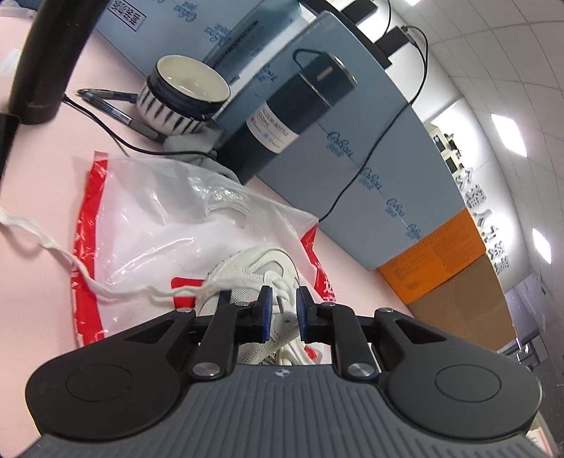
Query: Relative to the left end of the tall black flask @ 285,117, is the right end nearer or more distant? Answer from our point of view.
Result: Nearer
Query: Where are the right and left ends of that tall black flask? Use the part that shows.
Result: 346,68 and 227,170
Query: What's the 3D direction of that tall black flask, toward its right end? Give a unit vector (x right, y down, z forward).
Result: x=0.73, y=-0.52, z=-0.44
